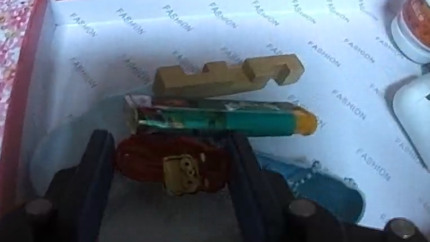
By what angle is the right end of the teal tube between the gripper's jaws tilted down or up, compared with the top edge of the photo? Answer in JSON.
{"direction": "down", "degrees": 3}
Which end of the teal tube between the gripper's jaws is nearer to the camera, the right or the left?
Left
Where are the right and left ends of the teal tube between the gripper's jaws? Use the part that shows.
[318, 120] and [133, 112]
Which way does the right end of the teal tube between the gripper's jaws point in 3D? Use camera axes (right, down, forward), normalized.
[0.96, 0.05, 0.29]
